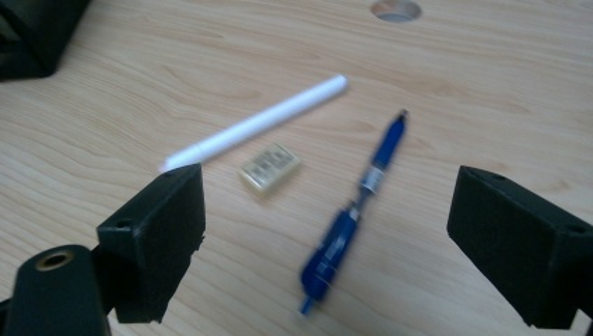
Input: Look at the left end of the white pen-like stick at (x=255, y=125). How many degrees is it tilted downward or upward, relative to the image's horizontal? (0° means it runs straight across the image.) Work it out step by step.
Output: Ends: left (x=161, y=171); right (x=346, y=80)
Result: 26 degrees down.
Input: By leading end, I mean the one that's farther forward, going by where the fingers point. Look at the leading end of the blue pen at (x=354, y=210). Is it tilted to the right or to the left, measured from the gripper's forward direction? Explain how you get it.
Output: Ends: upper (x=407, y=111); lower (x=299, y=311)
Axis, lower to upper (right, down, forward): [0.51, -0.72, 0.47]
Fingers: [-0.01, -0.31, 0.95]
Result: Right.
